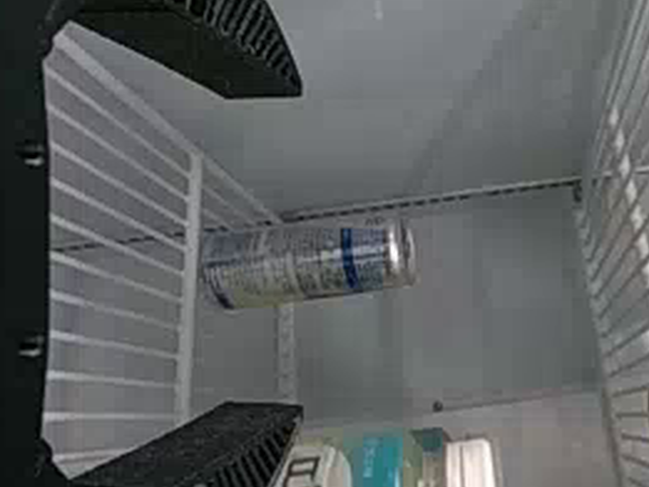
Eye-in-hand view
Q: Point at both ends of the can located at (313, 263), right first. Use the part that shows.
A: (413, 254) and (202, 273)
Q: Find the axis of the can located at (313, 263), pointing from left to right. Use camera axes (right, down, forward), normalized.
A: x=0.95, y=-0.09, z=-0.29
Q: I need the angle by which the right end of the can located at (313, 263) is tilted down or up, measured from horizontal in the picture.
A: Up by 5°
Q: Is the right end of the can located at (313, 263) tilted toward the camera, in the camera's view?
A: Yes
